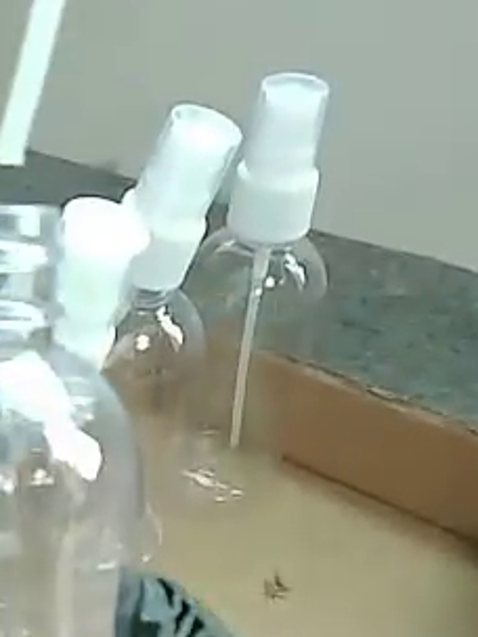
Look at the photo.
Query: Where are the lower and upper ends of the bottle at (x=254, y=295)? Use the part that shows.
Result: (x=218, y=500) and (x=294, y=73)
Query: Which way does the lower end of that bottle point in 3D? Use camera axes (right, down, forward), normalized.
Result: (-0.12, 0.82, 0.55)
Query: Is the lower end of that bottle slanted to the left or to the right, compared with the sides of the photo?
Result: to the left
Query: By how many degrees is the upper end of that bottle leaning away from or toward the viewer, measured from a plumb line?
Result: away from the viewer by 1°
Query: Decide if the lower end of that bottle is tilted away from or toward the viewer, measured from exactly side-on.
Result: away from the viewer
